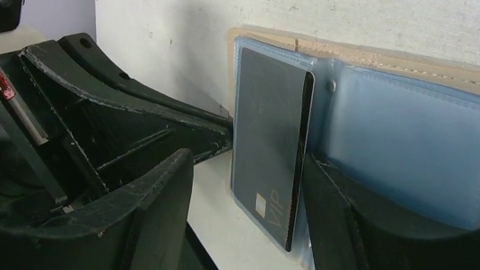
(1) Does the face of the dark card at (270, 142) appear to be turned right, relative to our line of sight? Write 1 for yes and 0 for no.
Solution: 0
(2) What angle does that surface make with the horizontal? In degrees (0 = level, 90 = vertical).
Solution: 3 degrees.
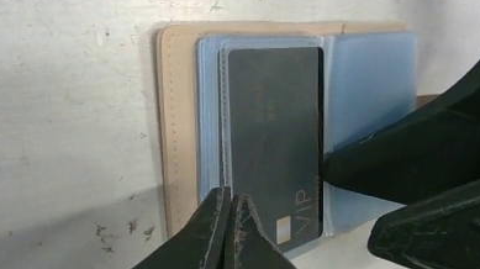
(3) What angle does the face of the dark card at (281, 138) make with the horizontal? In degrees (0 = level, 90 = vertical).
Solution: 2 degrees.
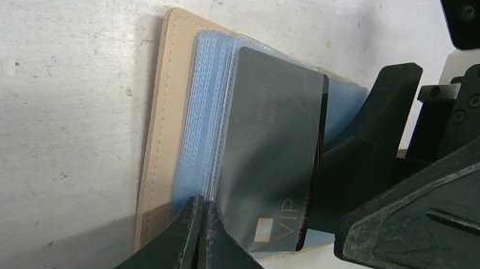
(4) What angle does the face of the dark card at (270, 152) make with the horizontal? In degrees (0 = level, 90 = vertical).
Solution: 10 degrees.
